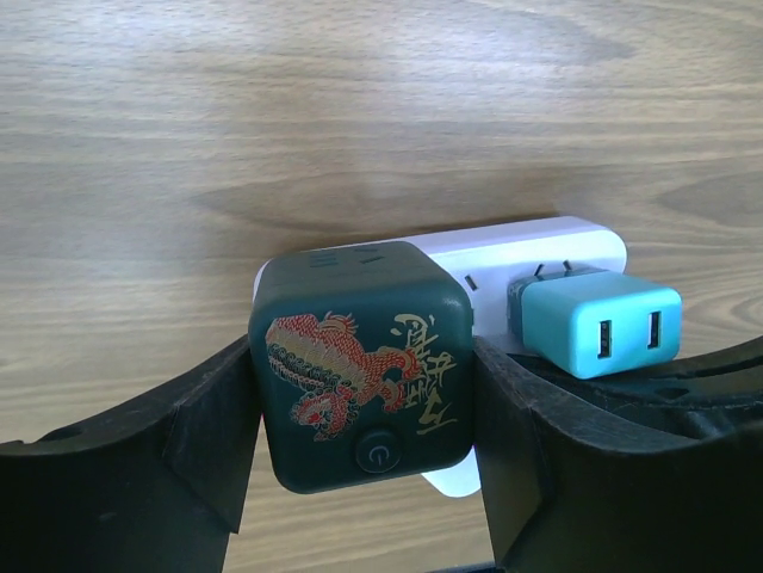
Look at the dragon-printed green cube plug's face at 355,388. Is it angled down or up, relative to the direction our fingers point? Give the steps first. Normal (right, down, forward): [0.15, 0.20, -0.97]
Fingers: [0.00, -0.77, 0.64]
Result: up
